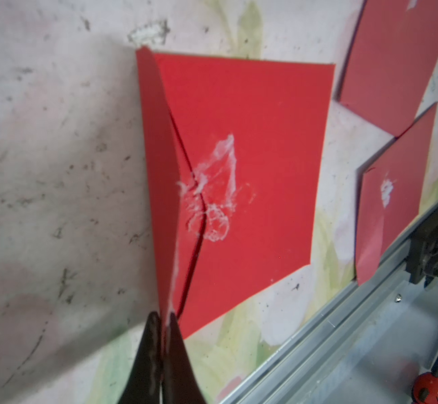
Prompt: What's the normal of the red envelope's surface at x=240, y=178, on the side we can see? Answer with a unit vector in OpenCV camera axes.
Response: x=0.66, y=0.28, z=-0.70

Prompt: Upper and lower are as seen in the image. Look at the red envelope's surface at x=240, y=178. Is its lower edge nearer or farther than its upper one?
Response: farther

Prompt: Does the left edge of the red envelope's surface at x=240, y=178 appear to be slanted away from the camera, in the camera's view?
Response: no

